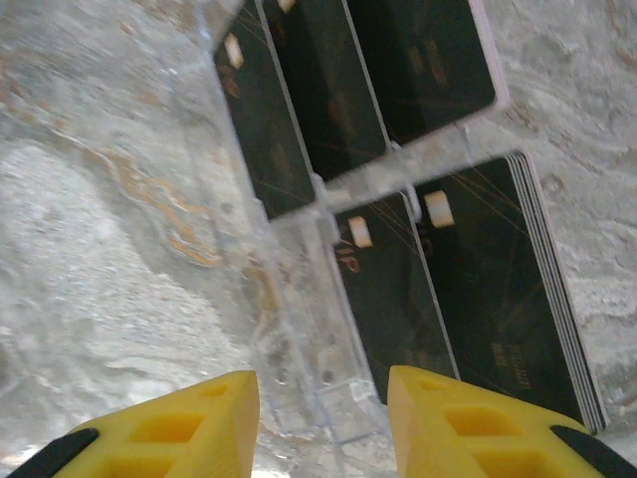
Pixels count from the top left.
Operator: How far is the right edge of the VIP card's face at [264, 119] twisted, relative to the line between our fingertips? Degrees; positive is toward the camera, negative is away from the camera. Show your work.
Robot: Normal (right, down, forward): x=-0.72, y=0.23, z=-0.65
Line between the fingertips: x=1.00, y=-0.02, z=-0.01
Result: 46
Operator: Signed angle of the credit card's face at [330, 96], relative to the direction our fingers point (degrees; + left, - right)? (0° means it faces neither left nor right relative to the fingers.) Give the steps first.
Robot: Normal (right, down, forward): x=-0.68, y=0.20, z=-0.70
Fingers: x=0.00, y=-0.42, z=0.91
Result: 43
